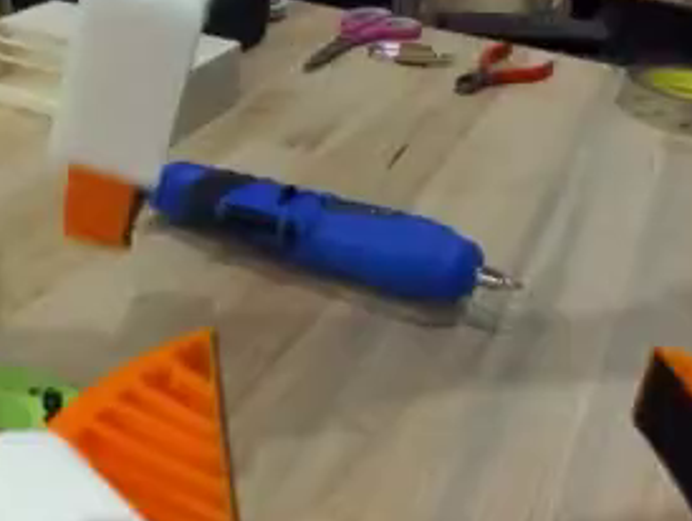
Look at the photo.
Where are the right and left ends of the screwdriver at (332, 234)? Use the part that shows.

(518, 288) and (153, 182)

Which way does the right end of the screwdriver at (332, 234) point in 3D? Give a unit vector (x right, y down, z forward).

(0.91, 0.28, -0.30)

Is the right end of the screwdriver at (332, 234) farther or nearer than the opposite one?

Nearer

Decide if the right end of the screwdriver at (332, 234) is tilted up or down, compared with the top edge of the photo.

Down

